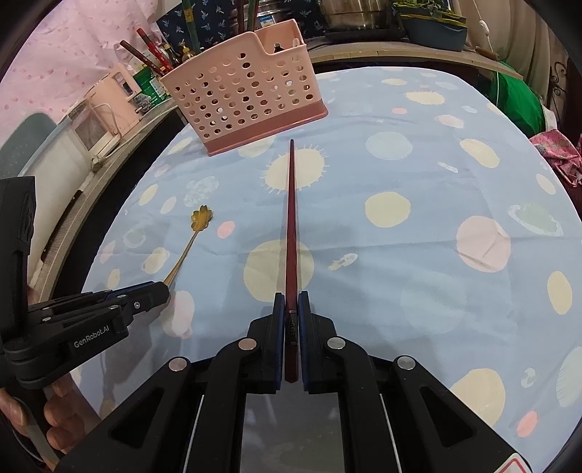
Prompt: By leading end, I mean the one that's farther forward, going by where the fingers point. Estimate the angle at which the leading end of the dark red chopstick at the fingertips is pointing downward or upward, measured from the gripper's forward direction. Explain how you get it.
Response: Ends: upper (291, 139); lower (291, 382)
Axis, lower to upper (right, down, forward): x=0.00, y=-0.74, z=0.67
Fingers: x=0.00, y=-0.22, z=0.98
Result: 35 deg up.

